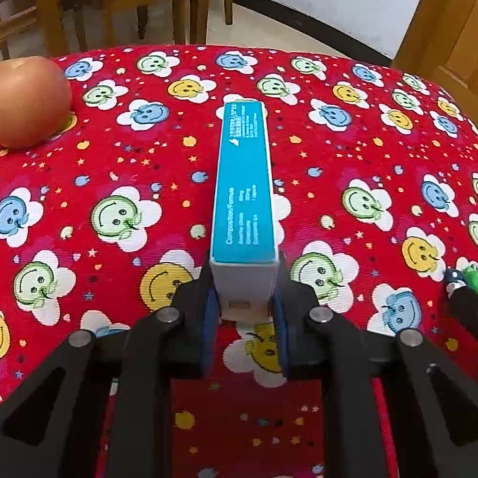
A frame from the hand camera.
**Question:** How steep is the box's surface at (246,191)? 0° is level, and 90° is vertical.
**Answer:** 12°

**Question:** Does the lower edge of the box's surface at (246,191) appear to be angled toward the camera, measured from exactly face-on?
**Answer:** Yes

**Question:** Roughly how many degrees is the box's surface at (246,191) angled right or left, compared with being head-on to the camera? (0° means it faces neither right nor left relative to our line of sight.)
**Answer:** 5° left

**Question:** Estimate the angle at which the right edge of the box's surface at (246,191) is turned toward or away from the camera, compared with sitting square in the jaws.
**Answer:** 4° toward

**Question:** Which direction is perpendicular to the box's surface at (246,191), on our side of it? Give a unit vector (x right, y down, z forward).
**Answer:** [-0.08, -0.53, -0.84]

